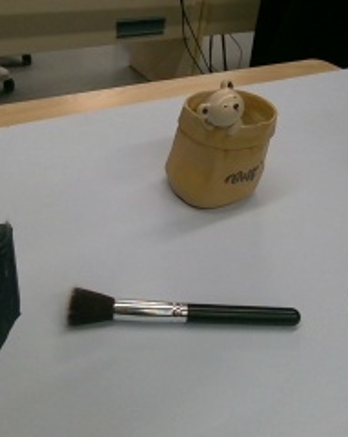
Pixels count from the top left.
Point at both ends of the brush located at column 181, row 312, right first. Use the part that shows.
column 299, row 318 and column 68, row 306

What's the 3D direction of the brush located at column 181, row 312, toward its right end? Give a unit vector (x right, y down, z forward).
x=0.99, y=0.06, z=0.11

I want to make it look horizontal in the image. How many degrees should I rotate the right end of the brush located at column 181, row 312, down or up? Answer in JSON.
{"turn": "up", "degrees": 3}

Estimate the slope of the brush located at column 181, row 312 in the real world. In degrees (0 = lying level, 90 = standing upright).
1°.

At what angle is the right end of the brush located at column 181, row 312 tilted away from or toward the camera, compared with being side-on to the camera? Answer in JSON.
{"direction": "away", "degrees": 9}

